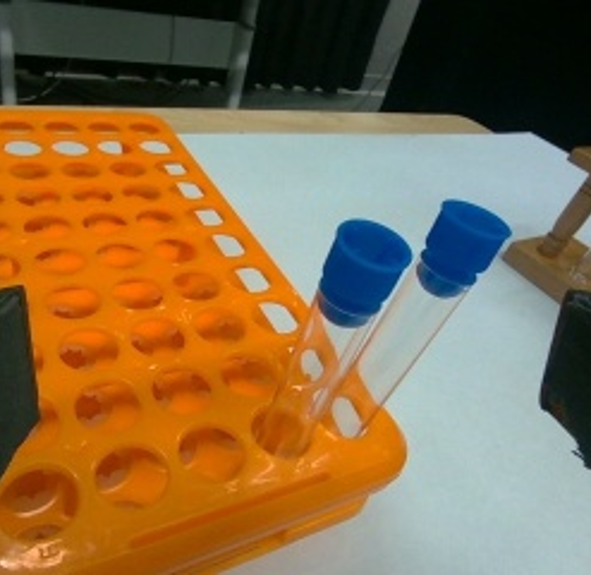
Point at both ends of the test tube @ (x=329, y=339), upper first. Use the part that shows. (x=382, y=225) and (x=275, y=454)
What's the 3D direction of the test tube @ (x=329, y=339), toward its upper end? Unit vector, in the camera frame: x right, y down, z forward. (0.26, -0.73, -0.64)
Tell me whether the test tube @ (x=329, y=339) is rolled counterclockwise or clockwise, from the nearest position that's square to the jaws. CW
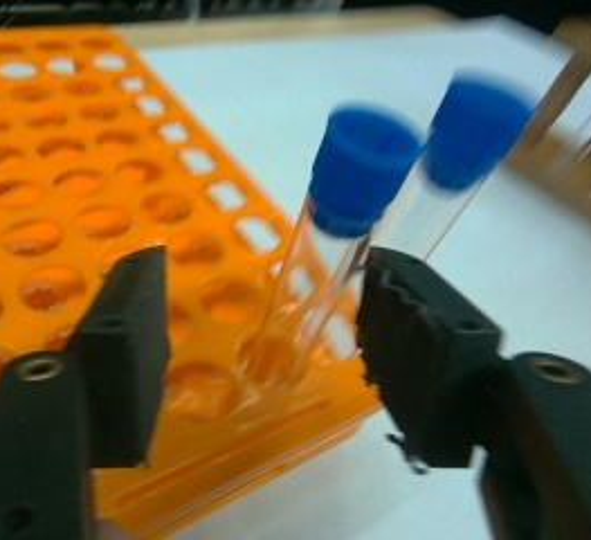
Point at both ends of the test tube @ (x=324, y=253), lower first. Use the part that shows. (x=265, y=385) and (x=386, y=113)
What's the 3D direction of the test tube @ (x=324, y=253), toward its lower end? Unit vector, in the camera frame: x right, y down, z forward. (-0.25, 0.64, 0.72)
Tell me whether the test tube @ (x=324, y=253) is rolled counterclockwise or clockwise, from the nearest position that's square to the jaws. CW
